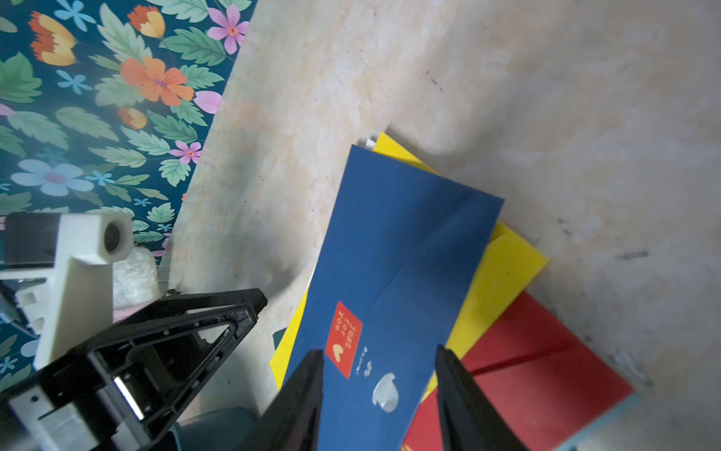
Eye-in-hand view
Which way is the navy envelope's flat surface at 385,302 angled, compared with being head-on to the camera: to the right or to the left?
to the left
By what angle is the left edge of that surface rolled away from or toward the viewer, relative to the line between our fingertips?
away from the viewer by 41°
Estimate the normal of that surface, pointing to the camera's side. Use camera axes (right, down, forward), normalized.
(-0.69, -0.06, -0.72)
